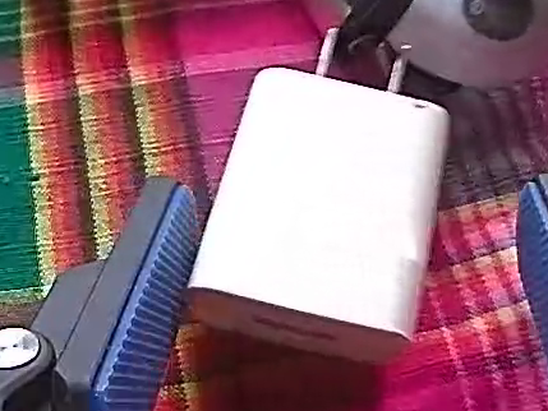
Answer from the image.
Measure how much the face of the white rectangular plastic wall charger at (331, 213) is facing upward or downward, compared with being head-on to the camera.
up by 22 degrees
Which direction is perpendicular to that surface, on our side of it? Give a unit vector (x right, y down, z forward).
x=0.04, y=-0.38, z=-0.92
